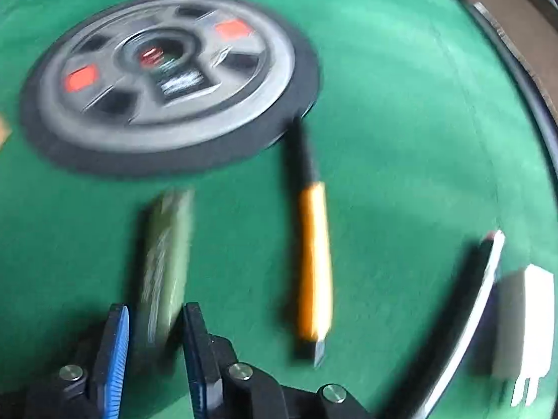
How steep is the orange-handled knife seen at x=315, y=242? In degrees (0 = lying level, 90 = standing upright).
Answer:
1°.
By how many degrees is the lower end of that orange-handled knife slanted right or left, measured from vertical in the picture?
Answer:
Right by 2°.
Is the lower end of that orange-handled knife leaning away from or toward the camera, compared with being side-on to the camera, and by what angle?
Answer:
Toward by 25°.
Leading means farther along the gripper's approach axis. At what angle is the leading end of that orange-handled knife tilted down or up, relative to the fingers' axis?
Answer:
Up by 53°.
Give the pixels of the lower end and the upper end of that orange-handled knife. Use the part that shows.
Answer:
x=311, y=366 and x=301, y=118
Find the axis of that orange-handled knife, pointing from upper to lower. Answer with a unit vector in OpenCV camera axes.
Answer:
(0.02, 0.89, -0.46)
